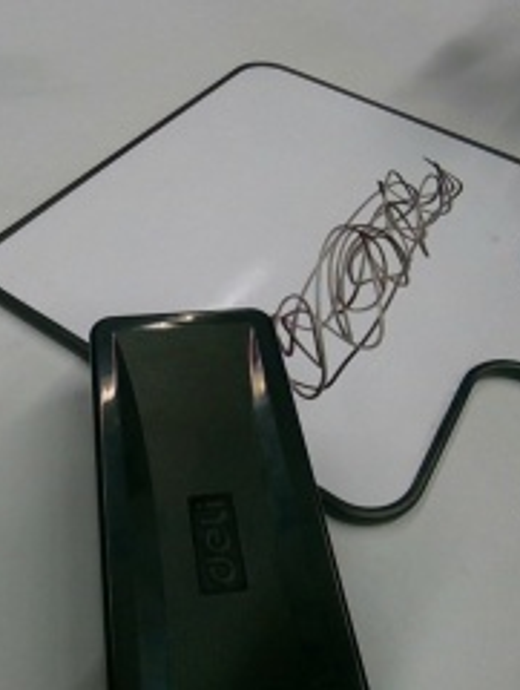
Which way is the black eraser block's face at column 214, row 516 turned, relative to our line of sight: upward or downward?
Upward.

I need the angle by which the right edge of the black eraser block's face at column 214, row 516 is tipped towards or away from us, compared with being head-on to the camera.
7° away from us.

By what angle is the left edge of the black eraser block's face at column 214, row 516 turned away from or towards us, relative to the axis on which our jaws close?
4° towards us.

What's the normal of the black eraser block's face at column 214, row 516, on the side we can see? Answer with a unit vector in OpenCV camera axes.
x=0.17, y=-0.62, z=-0.77

